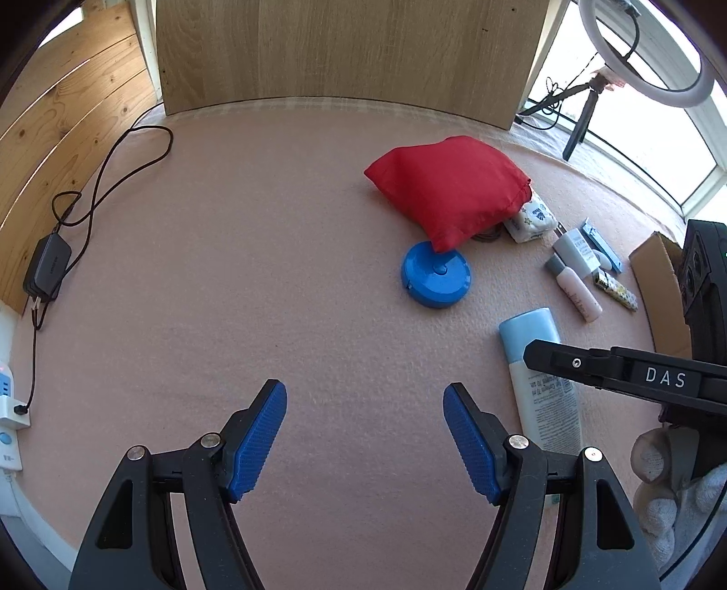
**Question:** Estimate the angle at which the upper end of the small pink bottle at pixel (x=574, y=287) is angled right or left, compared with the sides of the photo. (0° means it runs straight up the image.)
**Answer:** 39° left

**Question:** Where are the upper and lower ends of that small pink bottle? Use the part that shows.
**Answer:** (x=549, y=258) and (x=597, y=318)

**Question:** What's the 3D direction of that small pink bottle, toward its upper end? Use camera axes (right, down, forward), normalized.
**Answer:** [-0.56, -0.74, 0.38]

